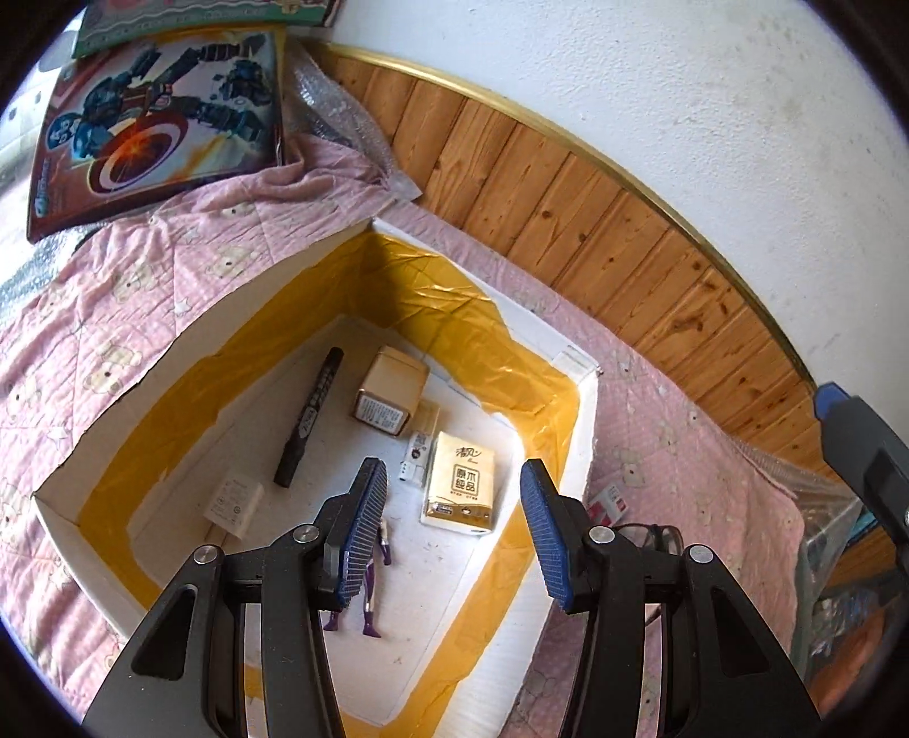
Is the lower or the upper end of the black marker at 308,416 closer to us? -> Lower
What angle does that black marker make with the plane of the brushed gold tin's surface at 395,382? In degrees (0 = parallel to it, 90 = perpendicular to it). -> 3°
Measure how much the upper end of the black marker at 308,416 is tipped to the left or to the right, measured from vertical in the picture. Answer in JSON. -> {"direction": "right", "degrees": 23}
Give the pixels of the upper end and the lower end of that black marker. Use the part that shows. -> 339,348 and 280,486
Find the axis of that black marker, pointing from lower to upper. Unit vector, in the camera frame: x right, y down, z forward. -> (0.13, -0.73, 0.67)
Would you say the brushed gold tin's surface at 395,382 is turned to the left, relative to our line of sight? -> Nope
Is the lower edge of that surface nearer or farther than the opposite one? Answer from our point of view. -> Nearer
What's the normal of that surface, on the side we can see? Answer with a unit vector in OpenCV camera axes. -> (0.38, -0.54, -0.75)
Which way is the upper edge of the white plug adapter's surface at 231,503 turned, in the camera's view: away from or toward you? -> Away
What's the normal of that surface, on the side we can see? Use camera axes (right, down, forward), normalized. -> (0.42, -0.57, -0.70)
